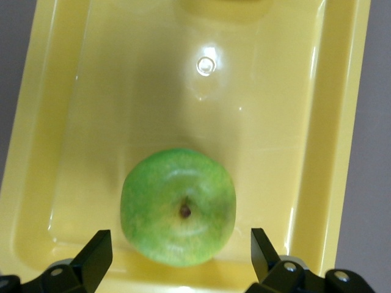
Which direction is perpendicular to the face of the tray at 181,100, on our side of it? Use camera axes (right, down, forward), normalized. x=0.14, y=-0.02, z=-0.99
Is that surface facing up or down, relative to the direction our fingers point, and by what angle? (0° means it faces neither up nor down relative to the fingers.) Up by 8°
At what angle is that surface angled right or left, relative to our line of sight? Right by 5°
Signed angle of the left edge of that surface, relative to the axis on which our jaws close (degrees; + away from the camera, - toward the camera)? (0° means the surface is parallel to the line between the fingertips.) -8
